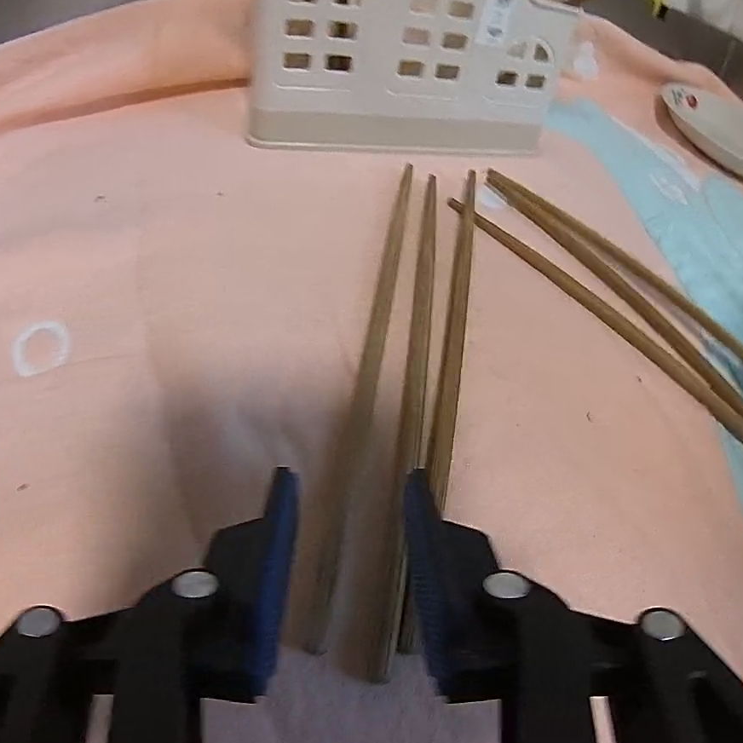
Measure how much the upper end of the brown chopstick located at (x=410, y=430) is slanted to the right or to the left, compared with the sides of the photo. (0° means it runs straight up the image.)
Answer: 6 deg right
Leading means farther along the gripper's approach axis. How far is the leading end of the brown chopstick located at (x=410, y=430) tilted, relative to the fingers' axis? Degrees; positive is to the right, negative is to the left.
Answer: 11
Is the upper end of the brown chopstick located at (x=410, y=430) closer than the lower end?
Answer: No
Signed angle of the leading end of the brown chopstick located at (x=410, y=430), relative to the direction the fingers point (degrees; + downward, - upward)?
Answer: -34
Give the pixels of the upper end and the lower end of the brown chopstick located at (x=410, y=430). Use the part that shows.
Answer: (x=431, y=175) and (x=379, y=682)
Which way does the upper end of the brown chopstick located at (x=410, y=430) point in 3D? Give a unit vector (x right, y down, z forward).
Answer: x=0.13, y=-0.77, z=0.62
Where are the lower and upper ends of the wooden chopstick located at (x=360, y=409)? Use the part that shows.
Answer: (x=308, y=652) and (x=409, y=163)
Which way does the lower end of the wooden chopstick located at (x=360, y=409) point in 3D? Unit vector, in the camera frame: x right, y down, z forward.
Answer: x=-0.15, y=0.77, z=-0.62
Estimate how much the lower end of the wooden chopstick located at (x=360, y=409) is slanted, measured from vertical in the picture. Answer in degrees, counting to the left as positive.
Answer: 12
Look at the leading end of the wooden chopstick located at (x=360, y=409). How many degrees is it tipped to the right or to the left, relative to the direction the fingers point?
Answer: 13 deg right
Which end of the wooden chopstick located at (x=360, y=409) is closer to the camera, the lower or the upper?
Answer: Lower
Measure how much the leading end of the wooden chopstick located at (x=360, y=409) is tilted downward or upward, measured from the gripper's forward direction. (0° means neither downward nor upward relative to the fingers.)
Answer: 34 deg up
